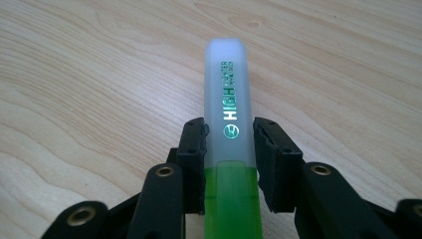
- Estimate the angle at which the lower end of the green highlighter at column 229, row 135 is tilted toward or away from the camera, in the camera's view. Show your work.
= Ends: lower column 232, row 238; upper column 225, row 38
Axis, upper to lower (right, down, forward): [0.00, 0.88, -0.47]
Result: 29 degrees toward the camera
